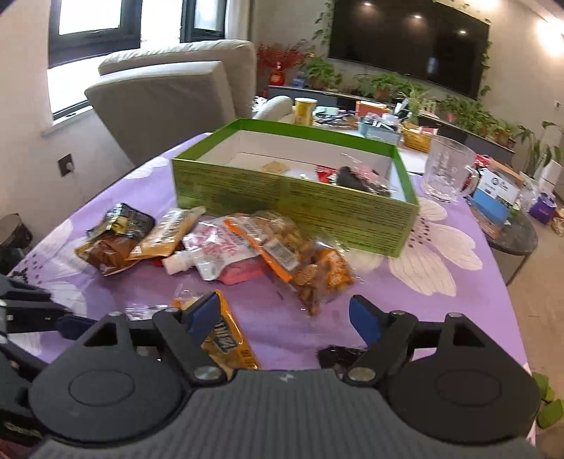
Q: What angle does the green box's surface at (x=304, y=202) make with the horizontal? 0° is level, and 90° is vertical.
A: 90°
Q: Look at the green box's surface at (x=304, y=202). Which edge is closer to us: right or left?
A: right
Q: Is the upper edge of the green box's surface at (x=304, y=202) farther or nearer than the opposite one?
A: nearer
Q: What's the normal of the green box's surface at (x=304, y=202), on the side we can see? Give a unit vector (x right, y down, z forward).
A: (-0.26, 0.56, -0.78)
